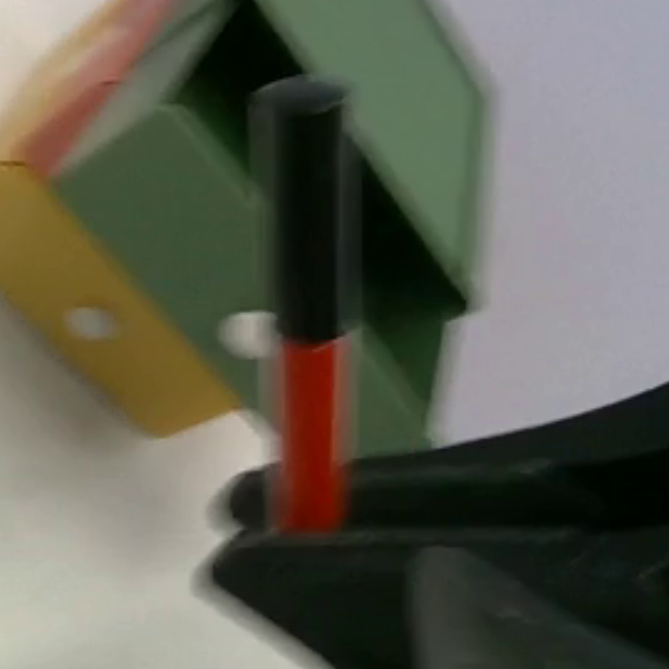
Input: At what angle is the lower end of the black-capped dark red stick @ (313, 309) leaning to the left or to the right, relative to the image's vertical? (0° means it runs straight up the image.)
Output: 0 degrees
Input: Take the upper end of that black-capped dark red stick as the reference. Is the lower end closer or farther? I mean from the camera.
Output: farther
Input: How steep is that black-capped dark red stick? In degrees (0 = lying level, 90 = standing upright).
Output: 32 degrees
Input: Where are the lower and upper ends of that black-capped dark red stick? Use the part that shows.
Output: (315, 529) and (311, 76)
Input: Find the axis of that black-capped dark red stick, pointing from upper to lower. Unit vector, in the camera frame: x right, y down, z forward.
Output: (0.00, 0.85, 0.53)
